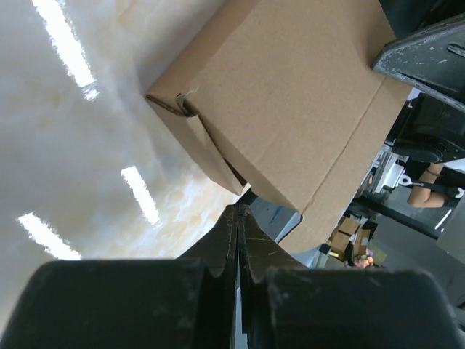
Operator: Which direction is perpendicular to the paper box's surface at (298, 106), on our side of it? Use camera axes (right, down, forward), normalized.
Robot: (0.51, 0.11, -0.85)
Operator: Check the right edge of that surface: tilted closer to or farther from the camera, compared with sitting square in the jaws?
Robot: farther
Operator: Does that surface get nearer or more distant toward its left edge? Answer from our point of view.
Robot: nearer
